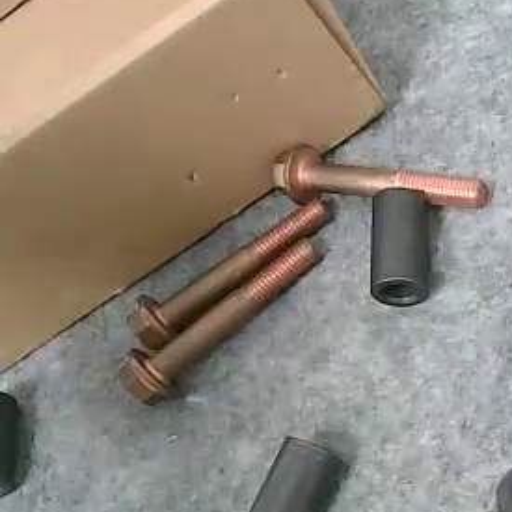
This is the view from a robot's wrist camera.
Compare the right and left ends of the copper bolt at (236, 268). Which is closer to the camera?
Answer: the right end
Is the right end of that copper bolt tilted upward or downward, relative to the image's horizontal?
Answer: upward
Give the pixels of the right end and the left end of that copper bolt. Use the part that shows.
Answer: (328, 201) and (139, 339)
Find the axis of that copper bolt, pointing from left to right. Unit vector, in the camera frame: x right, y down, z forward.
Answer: (0.77, -0.62, -0.15)
